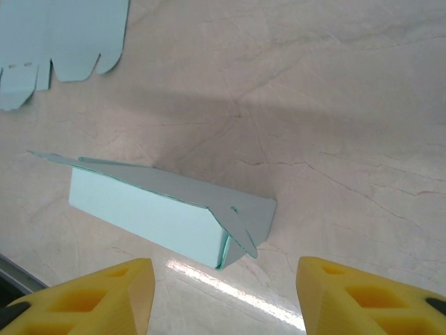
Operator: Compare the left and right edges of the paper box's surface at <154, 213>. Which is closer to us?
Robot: the right edge
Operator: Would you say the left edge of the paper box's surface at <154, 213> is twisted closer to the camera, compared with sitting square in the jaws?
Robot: no
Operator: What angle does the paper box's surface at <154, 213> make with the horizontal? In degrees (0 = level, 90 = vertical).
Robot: 9°
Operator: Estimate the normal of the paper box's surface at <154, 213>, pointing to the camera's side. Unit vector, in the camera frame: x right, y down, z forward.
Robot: x=-0.43, y=0.06, z=-0.90
